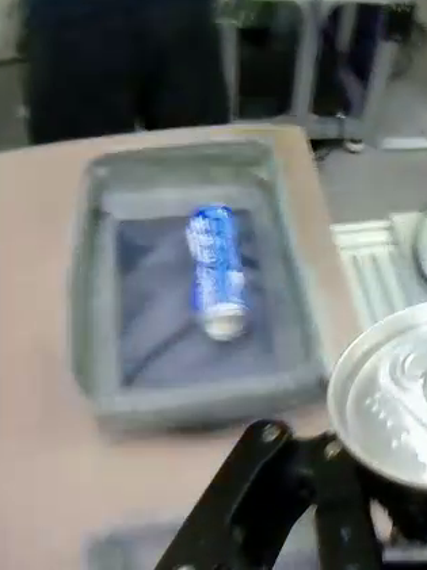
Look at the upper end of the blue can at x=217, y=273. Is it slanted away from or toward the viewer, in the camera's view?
Away from the viewer.
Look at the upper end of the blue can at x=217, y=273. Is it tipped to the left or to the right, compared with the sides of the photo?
To the left.
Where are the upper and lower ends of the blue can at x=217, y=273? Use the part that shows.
x=208, y=206 and x=228, y=340
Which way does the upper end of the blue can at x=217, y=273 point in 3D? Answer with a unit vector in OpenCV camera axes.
x=-0.13, y=-0.83, z=0.54
